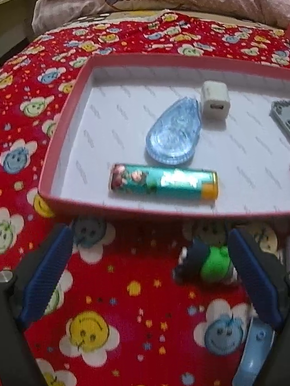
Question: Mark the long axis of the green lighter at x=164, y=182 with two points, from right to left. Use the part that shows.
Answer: x=218, y=188 and x=110, y=175

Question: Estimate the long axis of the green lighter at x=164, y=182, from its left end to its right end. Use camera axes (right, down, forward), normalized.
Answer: [0.99, 0.12, -0.07]

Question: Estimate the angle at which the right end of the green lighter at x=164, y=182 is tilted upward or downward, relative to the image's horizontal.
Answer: 7° downward

